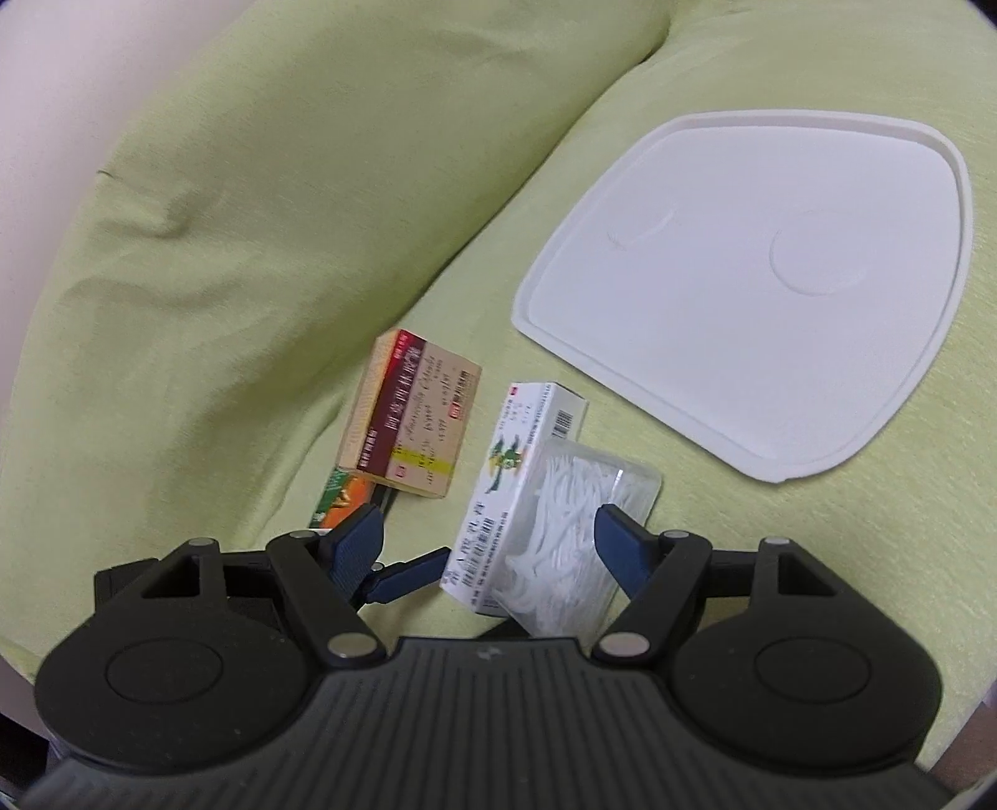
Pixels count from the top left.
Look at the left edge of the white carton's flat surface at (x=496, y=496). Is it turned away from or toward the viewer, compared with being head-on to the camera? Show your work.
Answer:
Normal (right, down, forward): [-0.78, -0.38, -0.50]
Result: Away.
